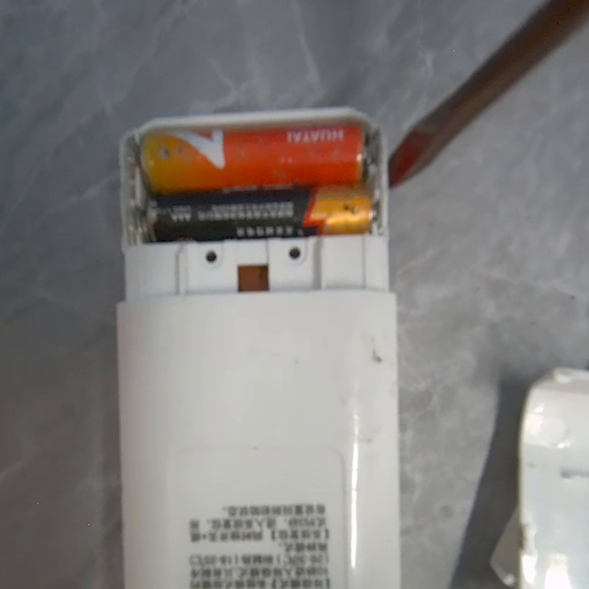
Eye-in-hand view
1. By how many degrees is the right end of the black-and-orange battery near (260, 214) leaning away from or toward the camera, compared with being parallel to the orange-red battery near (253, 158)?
Away from the camera by 1°
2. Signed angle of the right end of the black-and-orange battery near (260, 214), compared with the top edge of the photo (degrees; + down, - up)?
-2
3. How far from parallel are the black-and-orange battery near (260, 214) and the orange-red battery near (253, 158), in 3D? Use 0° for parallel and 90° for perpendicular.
1°
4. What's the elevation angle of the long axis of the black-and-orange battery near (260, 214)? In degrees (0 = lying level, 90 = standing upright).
6°
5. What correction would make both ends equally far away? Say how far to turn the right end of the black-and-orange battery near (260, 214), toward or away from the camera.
Turn it away from the camera by 4°
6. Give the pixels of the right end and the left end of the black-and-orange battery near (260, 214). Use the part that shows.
(373, 210) and (147, 218)
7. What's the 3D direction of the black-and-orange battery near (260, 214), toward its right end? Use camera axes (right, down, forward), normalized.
x=1.00, y=-0.02, z=0.00
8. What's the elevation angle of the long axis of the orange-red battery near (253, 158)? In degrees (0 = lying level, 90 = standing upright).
5°
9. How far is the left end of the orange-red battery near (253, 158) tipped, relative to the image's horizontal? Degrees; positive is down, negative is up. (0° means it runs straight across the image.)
3
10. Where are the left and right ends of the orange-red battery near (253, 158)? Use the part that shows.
(142, 164) and (364, 153)
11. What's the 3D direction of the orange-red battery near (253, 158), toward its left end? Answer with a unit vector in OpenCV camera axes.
x=-1.00, y=0.02, z=0.01
